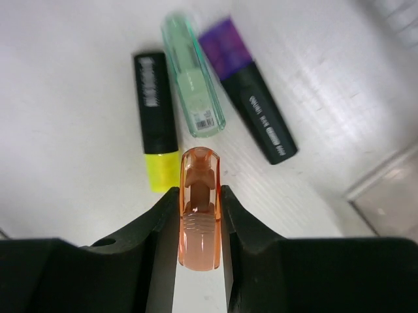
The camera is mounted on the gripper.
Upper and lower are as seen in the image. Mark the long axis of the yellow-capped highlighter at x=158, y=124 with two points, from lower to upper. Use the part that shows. x=166, y=191 and x=149, y=52
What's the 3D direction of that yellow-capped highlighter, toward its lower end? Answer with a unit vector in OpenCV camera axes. [0.07, 0.96, 0.26]
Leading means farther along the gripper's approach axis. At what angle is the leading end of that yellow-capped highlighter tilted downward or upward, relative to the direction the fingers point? 56 deg up
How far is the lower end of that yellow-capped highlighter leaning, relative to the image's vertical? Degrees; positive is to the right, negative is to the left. 7
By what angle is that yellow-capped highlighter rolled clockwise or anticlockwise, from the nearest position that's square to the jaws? 4 deg anticlockwise
